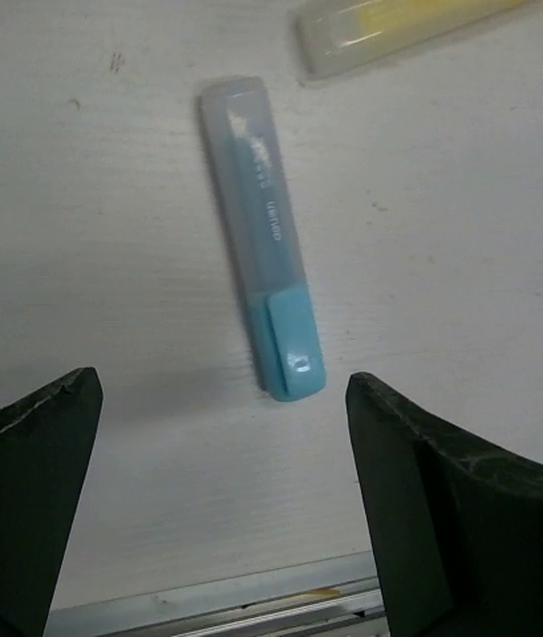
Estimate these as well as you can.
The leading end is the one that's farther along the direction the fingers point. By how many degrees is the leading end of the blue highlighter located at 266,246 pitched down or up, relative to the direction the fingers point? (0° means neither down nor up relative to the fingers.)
Up by 45°.
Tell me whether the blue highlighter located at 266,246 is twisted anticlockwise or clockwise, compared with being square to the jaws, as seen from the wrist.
Anticlockwise.
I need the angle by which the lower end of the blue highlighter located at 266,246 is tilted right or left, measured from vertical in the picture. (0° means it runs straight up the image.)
Right by 12°.
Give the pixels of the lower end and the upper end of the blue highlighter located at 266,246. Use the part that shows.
299,399 and 231,81
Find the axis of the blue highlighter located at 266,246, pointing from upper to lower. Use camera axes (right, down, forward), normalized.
(0.21, 0.97, 0.10)
